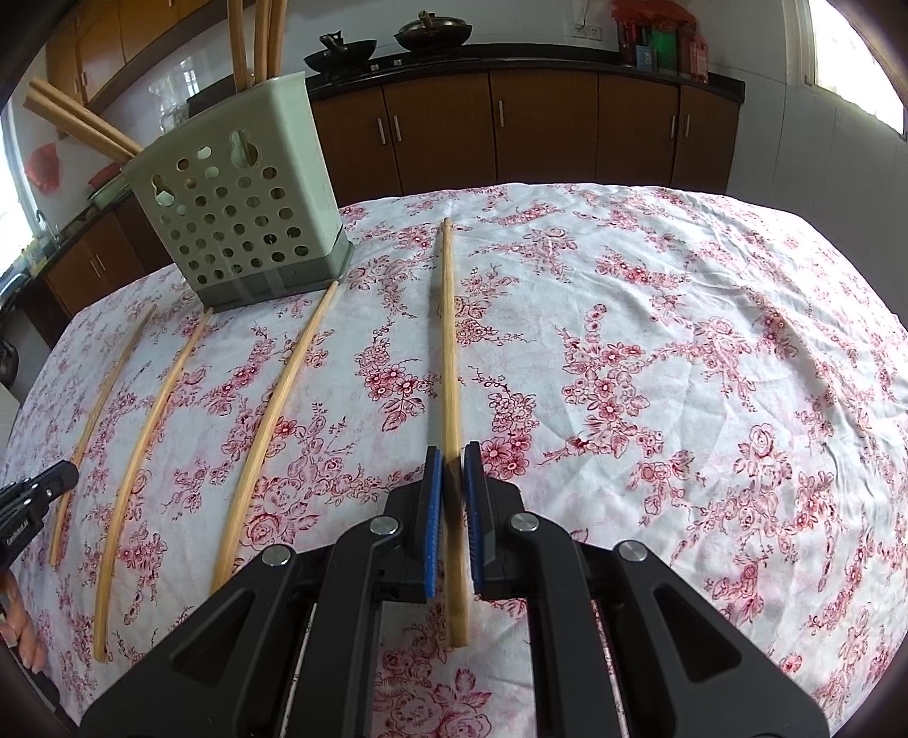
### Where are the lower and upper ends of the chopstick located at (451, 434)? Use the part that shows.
(457, 647) and (446, 218)

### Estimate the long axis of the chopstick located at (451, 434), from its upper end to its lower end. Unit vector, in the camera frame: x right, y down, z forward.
(0.03, 0.75, -0.67)

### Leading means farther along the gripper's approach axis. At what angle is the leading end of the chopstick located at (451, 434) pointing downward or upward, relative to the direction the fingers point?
33 degrees up.

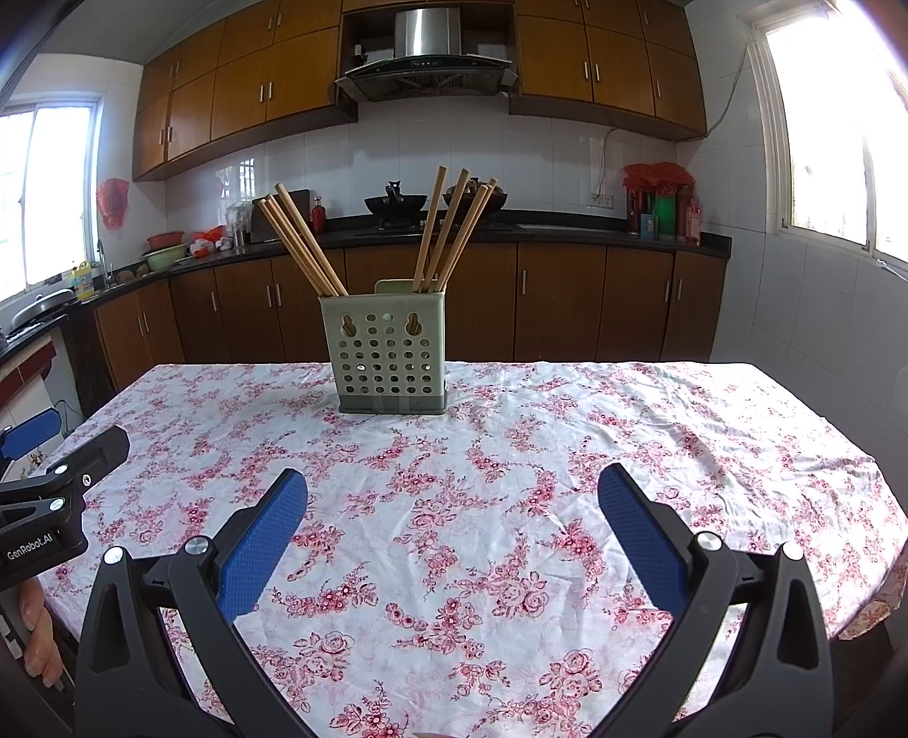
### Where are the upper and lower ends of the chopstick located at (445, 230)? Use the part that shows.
(466, 169) and (424, 292)

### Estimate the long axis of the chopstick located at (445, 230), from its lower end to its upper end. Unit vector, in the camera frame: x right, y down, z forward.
(0.31, -0.67, -0.67)

